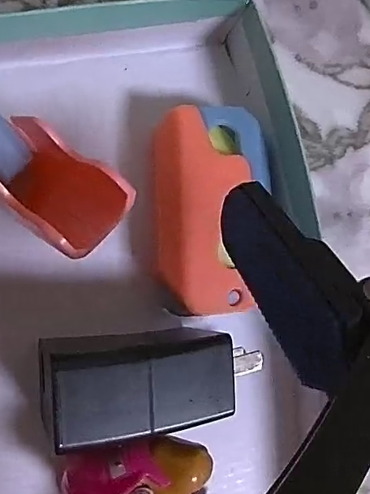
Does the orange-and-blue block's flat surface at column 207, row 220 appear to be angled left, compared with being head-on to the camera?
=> nope
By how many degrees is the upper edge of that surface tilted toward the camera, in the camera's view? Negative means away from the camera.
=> -7
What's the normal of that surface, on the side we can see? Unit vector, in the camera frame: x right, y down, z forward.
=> x=0.34, y=-0.06, z=-0.94
